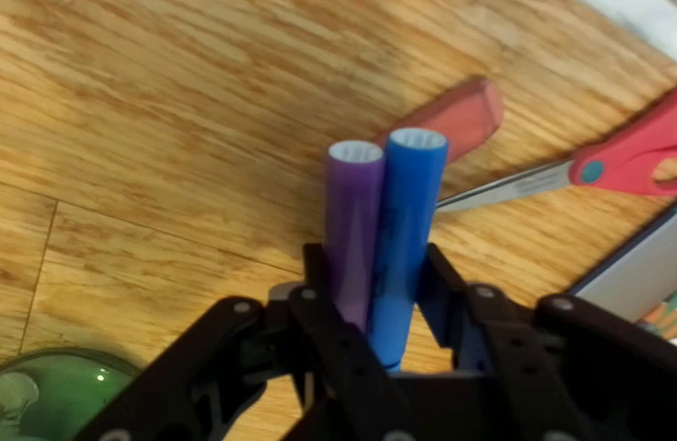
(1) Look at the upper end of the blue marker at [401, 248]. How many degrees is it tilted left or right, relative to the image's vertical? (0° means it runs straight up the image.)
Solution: Right by 9 degrees.
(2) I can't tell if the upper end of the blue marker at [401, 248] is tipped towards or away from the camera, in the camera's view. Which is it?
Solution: Towards.
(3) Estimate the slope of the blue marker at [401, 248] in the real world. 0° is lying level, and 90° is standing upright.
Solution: 5 degrees.
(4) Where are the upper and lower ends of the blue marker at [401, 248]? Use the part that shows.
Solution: [421, 128] and [381, 368]
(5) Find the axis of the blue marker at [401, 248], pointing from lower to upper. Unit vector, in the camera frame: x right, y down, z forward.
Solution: (0.07, -0.87, -0.50)
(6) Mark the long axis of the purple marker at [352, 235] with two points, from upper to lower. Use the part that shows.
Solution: [355, 140] and [349, 330]
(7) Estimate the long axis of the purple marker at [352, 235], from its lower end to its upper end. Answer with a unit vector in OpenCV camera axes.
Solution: (0.01, -0.86, -0.52)
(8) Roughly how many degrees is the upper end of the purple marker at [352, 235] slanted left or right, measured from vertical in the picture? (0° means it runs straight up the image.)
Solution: Right by 2 degrees.
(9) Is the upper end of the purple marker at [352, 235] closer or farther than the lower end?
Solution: Closer.
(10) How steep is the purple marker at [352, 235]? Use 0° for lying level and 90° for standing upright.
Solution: 5 degrees.
